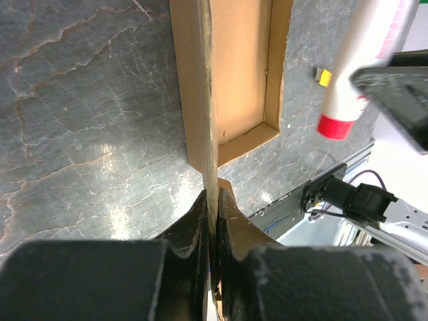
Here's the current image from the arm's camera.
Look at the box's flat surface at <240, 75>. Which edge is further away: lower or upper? The lower edge.
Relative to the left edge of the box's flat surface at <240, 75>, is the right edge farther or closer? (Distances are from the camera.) Farther.
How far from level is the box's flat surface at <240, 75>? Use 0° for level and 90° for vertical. 2°.
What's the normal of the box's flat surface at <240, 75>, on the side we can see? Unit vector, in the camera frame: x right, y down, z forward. x=0.63, y=0.41, z=-0.65
